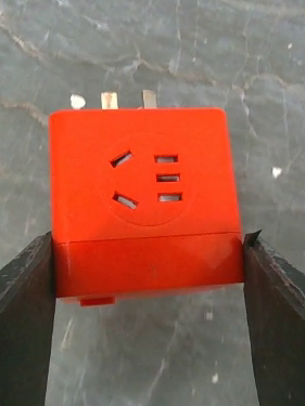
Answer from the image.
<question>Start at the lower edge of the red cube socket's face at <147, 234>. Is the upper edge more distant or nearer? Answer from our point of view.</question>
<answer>More distant.</answer>
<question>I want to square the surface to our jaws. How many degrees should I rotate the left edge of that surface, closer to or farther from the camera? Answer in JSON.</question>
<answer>{"turn": "farther", "degrees": 7}</answer>
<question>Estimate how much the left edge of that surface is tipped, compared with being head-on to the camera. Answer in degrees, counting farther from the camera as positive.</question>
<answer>-6</answer>
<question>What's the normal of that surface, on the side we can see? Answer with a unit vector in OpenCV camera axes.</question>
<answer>[0.11, -0.23, -0.97]</answer>
